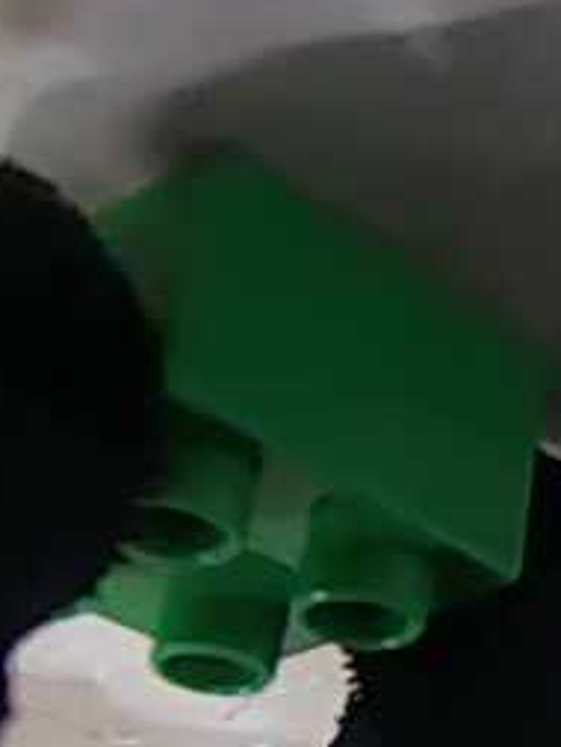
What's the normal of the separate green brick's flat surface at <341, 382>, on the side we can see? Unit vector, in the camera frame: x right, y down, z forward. (0.62, -0.27, -0.74)
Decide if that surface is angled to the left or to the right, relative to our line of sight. to the right
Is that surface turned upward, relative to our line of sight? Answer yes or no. yes
